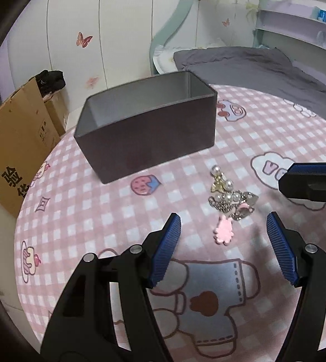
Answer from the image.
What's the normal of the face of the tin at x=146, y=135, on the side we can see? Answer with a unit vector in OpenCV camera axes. (0.27, 0.73, -0.62)
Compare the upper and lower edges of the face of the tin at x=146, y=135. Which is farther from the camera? lower
